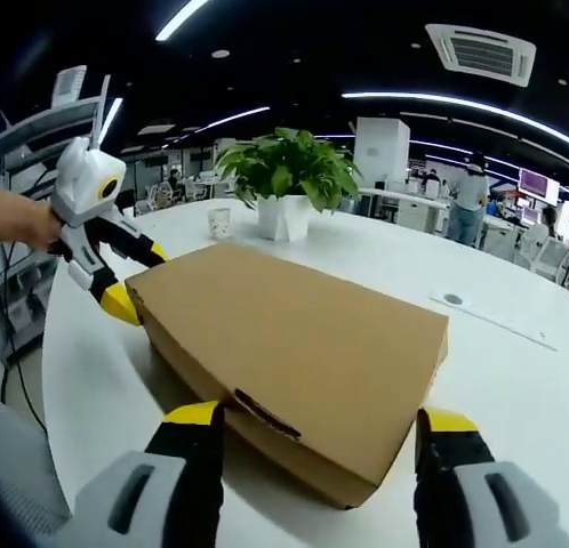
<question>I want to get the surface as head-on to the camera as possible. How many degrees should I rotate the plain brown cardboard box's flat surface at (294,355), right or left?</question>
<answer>turn it 1° right</answer>
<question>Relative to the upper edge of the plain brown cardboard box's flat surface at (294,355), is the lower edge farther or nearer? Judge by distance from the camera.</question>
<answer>nearer</answer>
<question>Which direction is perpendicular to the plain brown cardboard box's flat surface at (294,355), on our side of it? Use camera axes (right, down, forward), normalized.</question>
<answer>x=-0.02, y=-0.91, z=-0.42</answer>
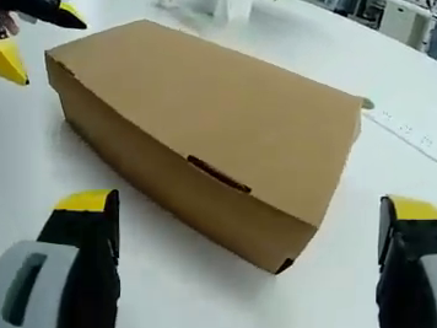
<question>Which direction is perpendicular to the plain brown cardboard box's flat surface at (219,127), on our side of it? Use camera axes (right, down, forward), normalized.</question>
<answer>x=0.08, y=-0.66, z=-0.75</answer>
